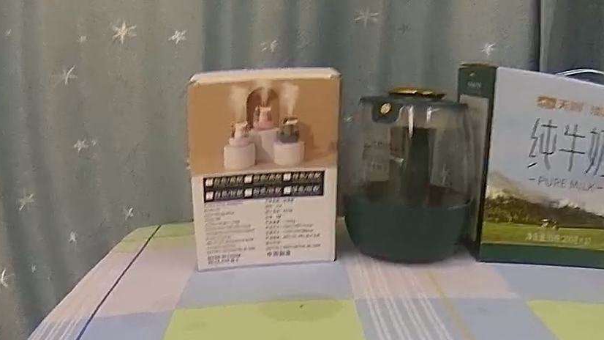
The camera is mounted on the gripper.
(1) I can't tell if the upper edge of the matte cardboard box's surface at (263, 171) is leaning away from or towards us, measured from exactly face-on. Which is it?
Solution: towards
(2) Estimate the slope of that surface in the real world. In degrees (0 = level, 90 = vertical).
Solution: 87°
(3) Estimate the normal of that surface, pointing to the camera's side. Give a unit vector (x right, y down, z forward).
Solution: (0.06, 0.16, -0.99)
